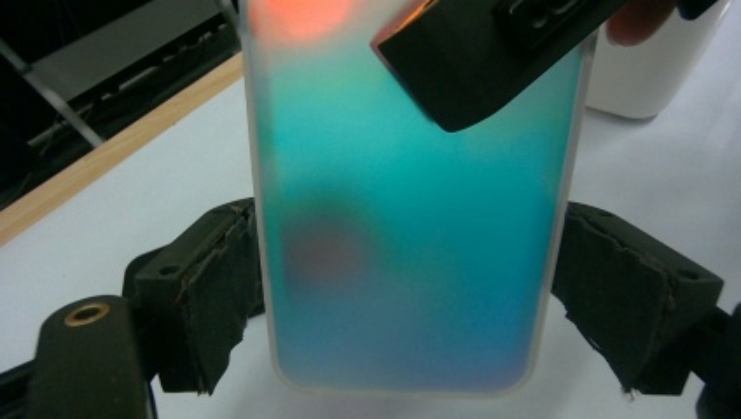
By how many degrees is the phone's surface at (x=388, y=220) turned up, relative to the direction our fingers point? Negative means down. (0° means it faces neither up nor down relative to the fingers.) -2
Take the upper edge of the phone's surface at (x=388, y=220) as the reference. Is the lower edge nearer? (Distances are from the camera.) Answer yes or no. no
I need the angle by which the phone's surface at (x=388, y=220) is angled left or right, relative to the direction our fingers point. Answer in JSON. {"direction": "left", "degrees": 3}
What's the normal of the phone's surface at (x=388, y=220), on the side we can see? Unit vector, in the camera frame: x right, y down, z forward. (-0.04, 0.33, -0.94)
